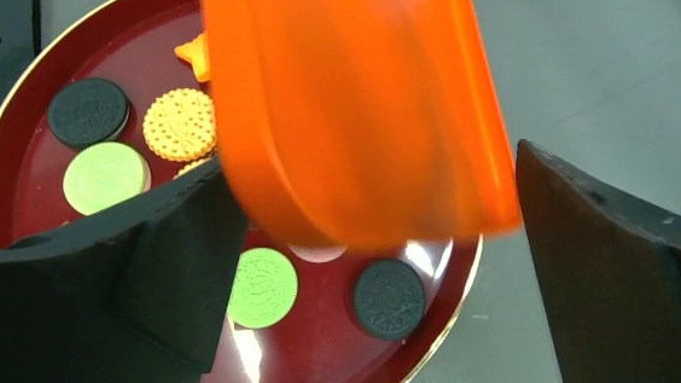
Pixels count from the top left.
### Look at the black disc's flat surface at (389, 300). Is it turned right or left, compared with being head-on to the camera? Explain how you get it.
Normal (right, down, forward): (0.10, -0.22, -0.97)
Result: right

